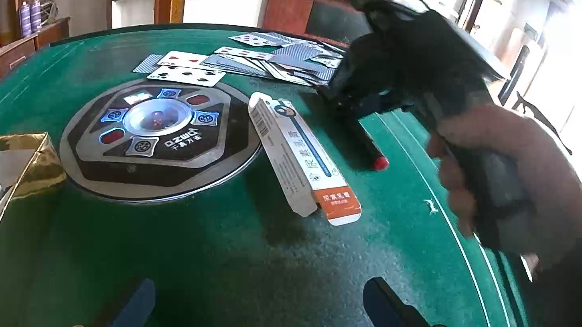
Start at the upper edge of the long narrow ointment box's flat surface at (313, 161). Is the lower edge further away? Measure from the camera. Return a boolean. false
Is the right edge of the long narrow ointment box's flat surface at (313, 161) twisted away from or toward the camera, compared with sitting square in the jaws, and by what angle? away by 11°
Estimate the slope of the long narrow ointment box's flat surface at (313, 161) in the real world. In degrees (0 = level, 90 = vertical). 1°
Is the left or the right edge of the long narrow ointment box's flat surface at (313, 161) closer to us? left
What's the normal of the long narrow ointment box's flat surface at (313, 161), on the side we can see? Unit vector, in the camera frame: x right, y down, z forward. x=0.29, y=-0.72, z=-0.63
